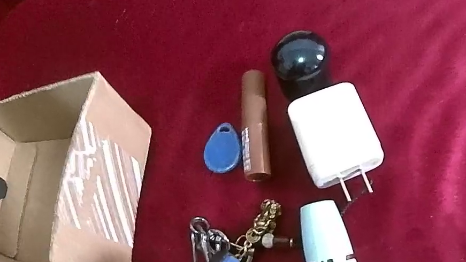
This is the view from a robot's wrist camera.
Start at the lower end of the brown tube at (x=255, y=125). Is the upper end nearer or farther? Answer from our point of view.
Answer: Farther
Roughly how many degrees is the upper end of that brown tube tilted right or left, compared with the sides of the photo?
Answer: 3° left
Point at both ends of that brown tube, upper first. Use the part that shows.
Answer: (x=253, y=69) and (x=259, y=181)
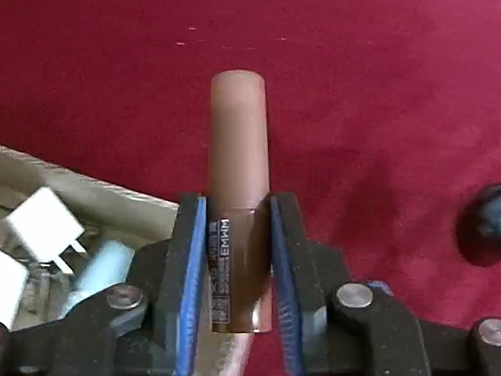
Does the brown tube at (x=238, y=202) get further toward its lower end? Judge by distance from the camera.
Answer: No
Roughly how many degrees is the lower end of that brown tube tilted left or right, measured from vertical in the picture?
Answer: 0°
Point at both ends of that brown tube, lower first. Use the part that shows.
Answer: (x=239, y=332) and (x=238, y=70)
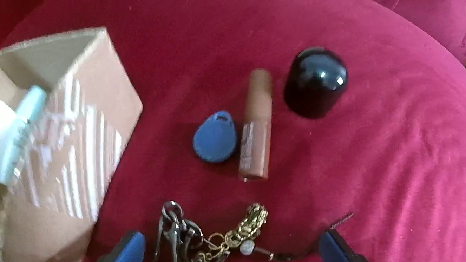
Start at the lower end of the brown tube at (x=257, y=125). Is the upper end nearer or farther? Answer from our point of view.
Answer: Farther
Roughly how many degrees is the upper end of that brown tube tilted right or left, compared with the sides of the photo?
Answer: 5° right
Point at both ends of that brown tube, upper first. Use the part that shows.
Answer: (x=261, y=69) and (x=251, y=181)
